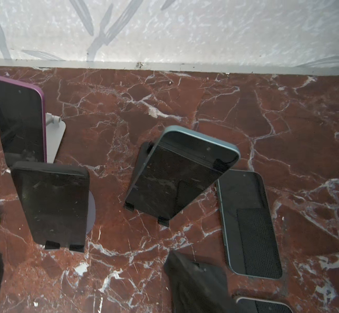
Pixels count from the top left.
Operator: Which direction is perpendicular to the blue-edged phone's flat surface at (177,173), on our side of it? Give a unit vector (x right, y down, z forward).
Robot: x=-0.04, y=0.67, z=-0.74
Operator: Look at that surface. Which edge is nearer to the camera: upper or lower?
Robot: upper
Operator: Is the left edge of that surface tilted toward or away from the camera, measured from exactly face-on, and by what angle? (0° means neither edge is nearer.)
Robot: 2° away
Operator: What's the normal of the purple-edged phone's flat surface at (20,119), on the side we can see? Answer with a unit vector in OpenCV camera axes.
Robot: x=0.08, y=0.63, z=-0.78
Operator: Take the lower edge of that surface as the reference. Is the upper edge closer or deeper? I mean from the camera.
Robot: closer
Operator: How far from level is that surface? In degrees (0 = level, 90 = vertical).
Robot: 62°
